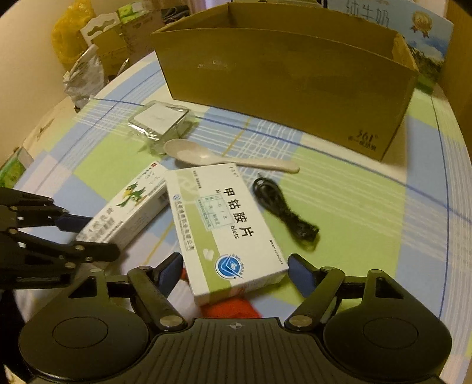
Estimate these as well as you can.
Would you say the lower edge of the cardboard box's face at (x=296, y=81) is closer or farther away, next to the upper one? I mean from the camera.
farther away
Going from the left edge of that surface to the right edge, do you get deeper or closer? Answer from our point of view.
closer
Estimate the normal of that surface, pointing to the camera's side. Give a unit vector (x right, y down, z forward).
[-0.50, 0.77, -0.40]
